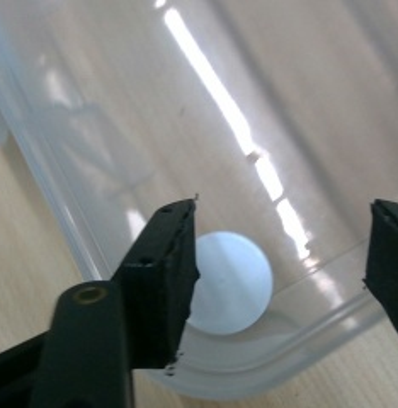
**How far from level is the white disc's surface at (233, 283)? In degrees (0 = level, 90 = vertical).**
5 deg

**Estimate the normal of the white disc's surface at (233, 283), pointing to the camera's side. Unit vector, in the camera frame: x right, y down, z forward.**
x=-0.05, y=-0.07, z=-1.00

